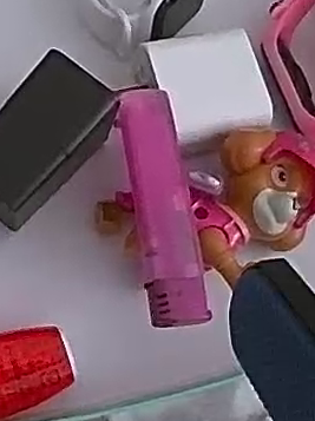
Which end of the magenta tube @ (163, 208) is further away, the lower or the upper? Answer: upper
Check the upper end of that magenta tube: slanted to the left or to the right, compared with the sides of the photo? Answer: left
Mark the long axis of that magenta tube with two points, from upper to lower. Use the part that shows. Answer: (139, 88) and (182, 327)
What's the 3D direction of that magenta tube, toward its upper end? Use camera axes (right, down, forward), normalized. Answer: (-0.18, -0.94, 0.28)
